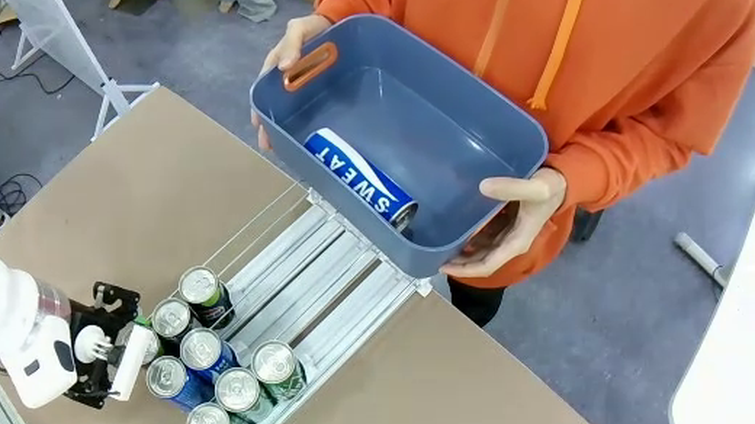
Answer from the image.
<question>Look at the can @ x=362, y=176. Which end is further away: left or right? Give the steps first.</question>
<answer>Ends: left x=311, y=133; right x=412, y=221
Axis, right to left (right, down, forward): x=-0.70, y=-0.64, z=0.30
Result: Left</answer>
